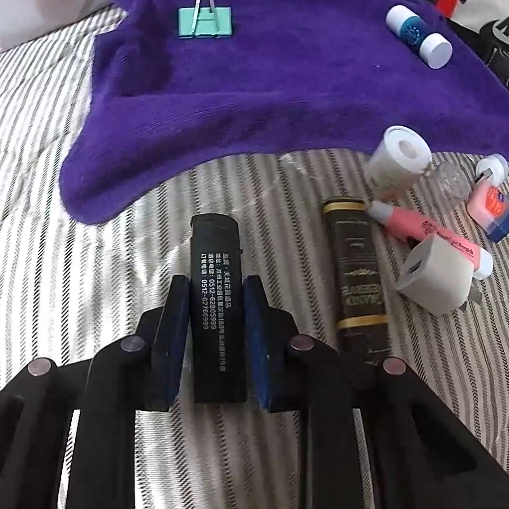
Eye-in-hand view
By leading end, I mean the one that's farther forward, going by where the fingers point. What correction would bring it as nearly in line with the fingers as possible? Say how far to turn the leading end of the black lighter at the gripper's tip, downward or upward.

turn it 44 degrees down

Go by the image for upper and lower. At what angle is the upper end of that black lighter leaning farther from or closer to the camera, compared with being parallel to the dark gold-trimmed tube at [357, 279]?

1 degree closer

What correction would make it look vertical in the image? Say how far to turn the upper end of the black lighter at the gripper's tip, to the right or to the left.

turn it 3 degrees right

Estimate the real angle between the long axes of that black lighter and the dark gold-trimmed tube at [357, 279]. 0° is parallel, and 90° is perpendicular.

3 degrees

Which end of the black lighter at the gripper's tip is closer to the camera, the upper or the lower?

lower

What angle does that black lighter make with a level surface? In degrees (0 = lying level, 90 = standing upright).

0 degrees

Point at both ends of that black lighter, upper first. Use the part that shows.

[212, 213] and [221, 404]

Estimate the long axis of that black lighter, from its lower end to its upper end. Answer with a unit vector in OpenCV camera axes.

(-0.10, -0.93, 0.36)

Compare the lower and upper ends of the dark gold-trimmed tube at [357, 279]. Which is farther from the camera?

upper

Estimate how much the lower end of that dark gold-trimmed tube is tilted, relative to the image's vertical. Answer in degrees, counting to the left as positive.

-9

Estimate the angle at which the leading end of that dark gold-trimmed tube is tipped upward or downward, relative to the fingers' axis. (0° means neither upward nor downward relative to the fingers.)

44 degrees up

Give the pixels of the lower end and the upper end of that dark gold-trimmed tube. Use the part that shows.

[367, 363] and [341, 195]

